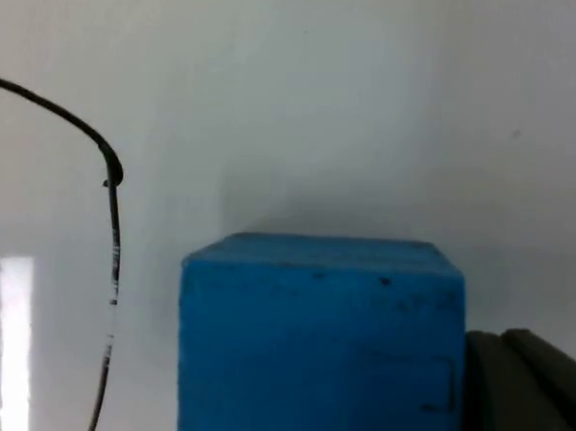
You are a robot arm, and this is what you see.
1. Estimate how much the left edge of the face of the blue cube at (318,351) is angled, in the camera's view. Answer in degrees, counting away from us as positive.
6
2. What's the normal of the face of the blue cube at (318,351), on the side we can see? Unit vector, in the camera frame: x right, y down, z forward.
x=-0.16, y=0.00, z=-0.99
